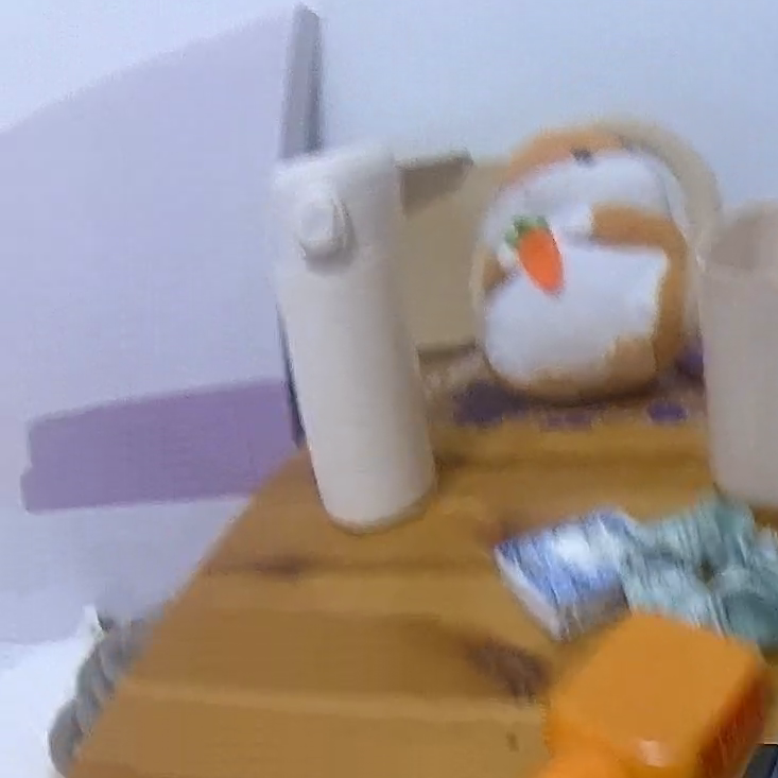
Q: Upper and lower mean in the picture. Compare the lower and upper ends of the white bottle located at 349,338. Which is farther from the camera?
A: lower
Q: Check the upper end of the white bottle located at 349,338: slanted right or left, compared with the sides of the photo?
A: left
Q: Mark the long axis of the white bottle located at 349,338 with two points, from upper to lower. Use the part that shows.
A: 332,150 and 385,525
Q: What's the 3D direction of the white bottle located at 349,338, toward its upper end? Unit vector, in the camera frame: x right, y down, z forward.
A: x=-0.17, y=-0.90, z=-0.40
